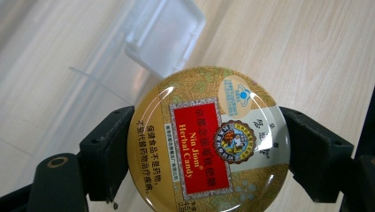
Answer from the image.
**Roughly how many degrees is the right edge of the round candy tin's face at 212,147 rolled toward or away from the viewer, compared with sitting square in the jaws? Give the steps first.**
Normal (right, down, forward): [-0.01, -0.09, -1.00]
Line between the fingertips: [1.00, 0.00, 0.00]
Result: Toward by 1 deg

